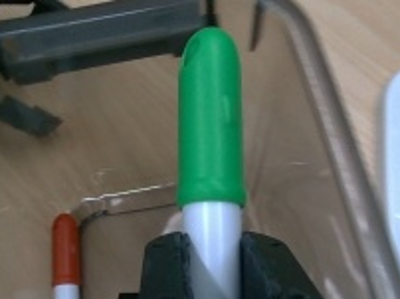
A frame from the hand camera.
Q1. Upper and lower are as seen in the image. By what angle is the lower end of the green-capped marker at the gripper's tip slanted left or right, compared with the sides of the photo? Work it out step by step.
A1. Ends: lower 208,206; upper 213,26
Result: 2° left

